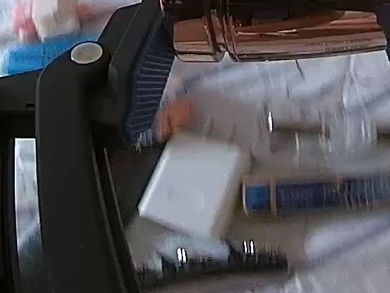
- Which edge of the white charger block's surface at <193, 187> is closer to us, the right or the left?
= right
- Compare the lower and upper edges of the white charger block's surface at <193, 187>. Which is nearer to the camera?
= lower
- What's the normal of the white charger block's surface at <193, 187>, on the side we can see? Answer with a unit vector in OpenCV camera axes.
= x=-0.21, y=-0.34, z=-0.92
